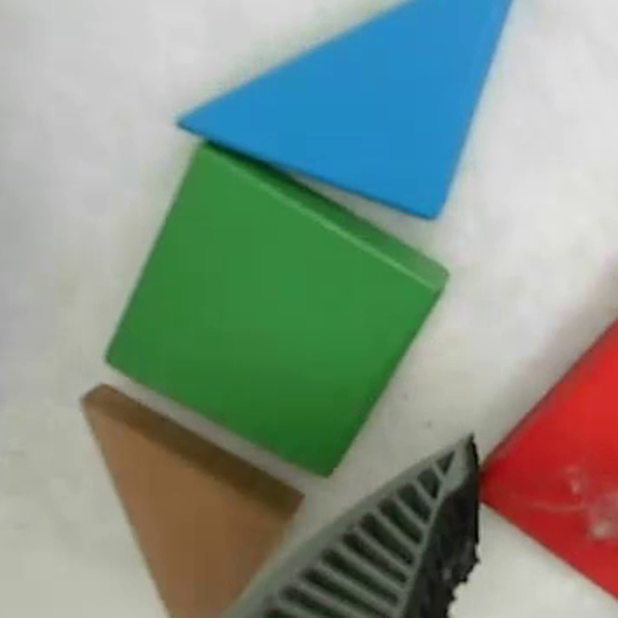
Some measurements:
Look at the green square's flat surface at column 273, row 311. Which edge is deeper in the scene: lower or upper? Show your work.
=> Normal (right, down, forward): x=-0.28, y=0.35, z=-0.89
Result: the lower edge
